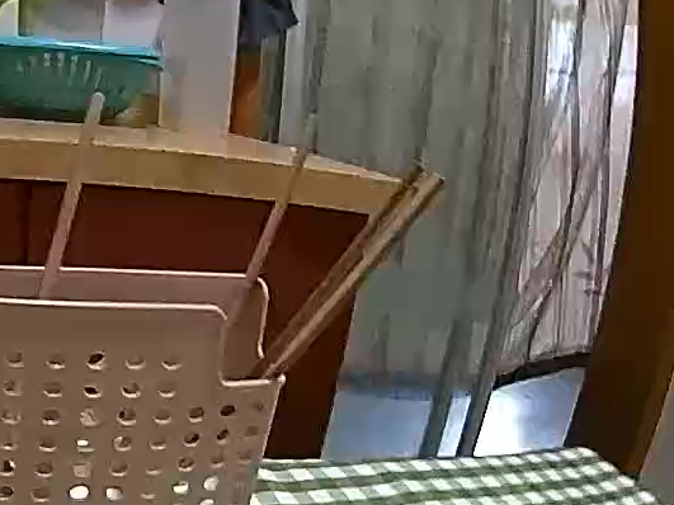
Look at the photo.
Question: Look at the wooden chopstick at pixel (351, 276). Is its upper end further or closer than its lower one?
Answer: Closer

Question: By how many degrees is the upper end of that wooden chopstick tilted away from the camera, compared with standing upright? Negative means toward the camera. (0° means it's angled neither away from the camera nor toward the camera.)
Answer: -18

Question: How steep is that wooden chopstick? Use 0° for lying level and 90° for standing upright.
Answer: 58 deg

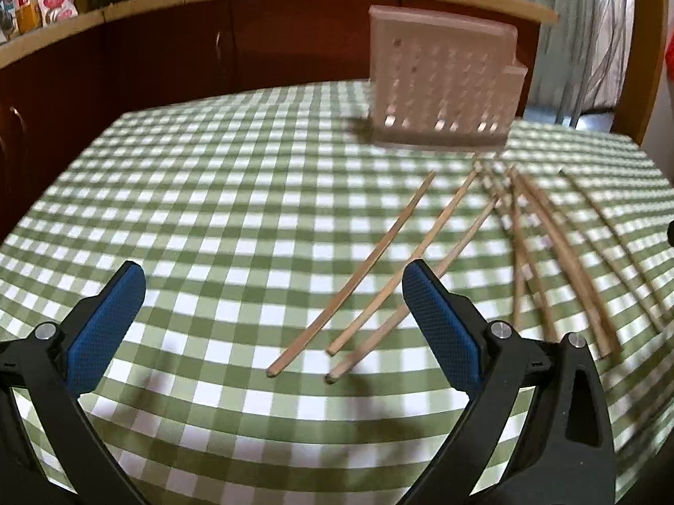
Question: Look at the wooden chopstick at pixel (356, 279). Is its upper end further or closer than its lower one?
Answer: Further

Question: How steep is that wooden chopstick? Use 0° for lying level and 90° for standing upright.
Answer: 1 deg

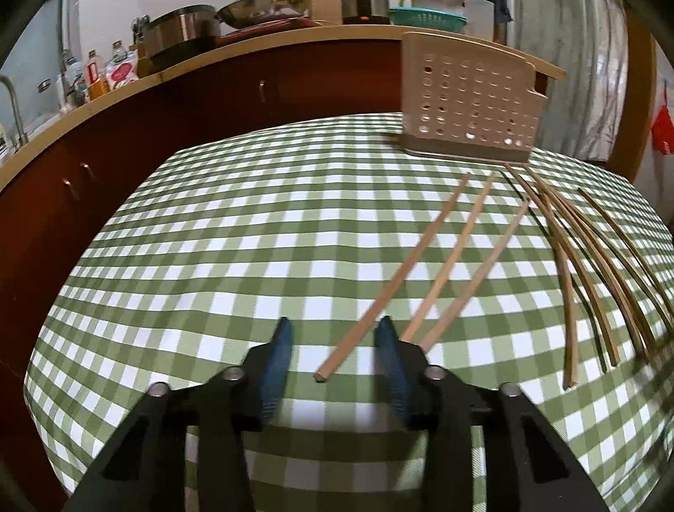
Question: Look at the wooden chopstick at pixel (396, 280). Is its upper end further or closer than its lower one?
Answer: Further

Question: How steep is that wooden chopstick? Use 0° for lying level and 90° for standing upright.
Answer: 1 deg

